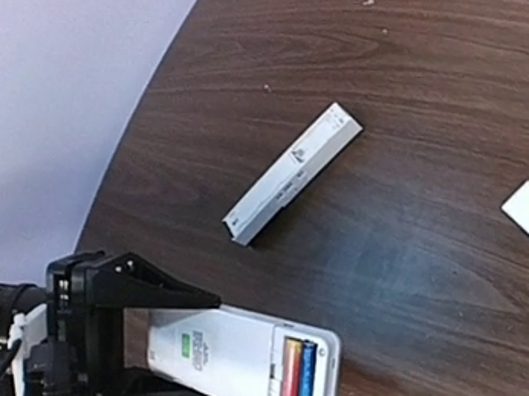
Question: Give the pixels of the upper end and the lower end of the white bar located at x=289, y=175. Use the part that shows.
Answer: x=350, y=115 and x=230, y=237

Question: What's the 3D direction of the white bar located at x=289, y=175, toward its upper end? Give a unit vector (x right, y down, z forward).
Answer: [0.68, -0.71, -0.19]

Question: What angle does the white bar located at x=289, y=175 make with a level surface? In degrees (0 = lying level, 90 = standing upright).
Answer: 3°

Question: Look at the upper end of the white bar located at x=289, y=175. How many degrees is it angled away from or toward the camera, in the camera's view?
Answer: Toward by 7°

